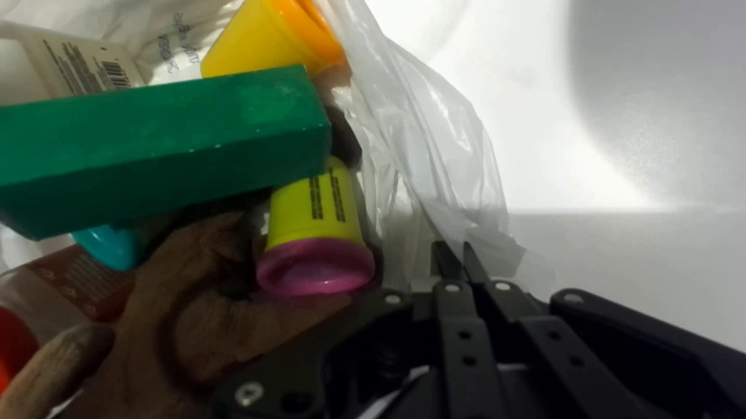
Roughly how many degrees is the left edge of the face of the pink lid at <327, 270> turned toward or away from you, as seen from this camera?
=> 5° toward
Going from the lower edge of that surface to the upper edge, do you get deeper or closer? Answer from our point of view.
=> closer
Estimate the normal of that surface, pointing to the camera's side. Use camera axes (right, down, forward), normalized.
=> (0.12, 0.72, -0.69)
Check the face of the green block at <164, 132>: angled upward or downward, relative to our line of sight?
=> up
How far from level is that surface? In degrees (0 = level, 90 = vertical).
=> 47°
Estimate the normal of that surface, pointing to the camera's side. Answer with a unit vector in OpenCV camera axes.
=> (0.21, -0.45, -0.87)
